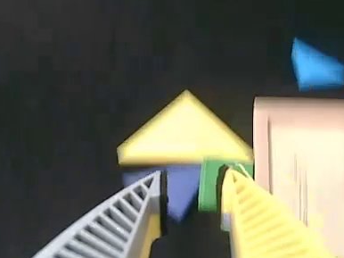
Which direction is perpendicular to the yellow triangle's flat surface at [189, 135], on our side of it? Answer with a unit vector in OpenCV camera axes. [-0.08, -0.32, -0.94]
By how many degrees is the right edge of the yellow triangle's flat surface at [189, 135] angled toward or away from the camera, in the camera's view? Toward by 2 deg.
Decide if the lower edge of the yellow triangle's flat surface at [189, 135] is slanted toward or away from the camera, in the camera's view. Toward.
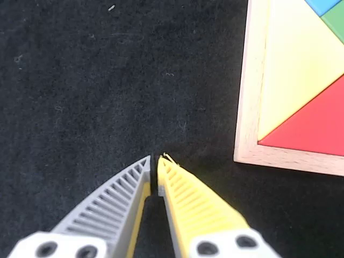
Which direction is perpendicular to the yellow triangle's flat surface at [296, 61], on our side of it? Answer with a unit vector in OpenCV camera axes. [0.00, -0.08, -1.00]
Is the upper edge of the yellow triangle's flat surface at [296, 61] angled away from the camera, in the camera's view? Yes.
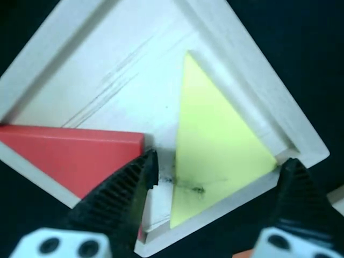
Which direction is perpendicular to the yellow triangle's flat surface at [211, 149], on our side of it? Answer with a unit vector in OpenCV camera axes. [-0.01, 0.49, -0.87]
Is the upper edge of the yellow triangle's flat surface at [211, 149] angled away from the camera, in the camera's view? No.
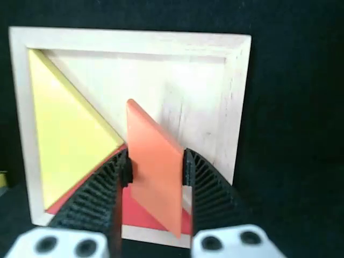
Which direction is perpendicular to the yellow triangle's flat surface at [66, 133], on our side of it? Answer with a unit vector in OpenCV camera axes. [-0.16, 0.30, -0.94]
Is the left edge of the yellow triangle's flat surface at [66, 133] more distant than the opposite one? Yes.
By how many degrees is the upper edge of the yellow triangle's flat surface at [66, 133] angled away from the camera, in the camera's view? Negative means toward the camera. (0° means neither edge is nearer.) -21
